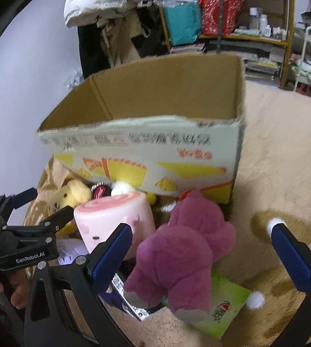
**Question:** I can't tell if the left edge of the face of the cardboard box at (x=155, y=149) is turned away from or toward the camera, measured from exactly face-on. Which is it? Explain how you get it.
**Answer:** Normal (right, down, forward): (-0.29, 0.85, -0.44)
Result: away from the camera

